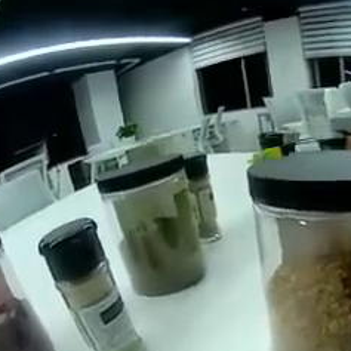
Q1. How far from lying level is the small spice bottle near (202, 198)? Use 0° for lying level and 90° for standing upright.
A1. 86 degrees

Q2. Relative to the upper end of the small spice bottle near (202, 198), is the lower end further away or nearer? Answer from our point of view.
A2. further away

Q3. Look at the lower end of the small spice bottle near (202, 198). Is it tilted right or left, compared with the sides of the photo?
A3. right

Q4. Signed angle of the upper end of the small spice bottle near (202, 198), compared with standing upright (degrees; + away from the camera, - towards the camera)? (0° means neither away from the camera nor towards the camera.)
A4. 4

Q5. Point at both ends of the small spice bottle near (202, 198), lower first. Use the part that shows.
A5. (211, 241) and (194, 155)

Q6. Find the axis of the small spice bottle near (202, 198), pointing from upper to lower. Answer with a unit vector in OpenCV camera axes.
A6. [0.22, 0.97, 0.11]

